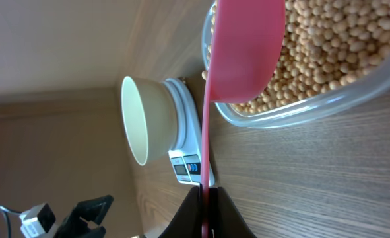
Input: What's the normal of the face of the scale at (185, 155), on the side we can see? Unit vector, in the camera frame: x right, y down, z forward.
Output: (-0.83, 0.28, -0.48)
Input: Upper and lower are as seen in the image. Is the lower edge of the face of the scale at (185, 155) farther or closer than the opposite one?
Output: Farther
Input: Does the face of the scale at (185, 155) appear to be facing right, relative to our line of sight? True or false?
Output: False
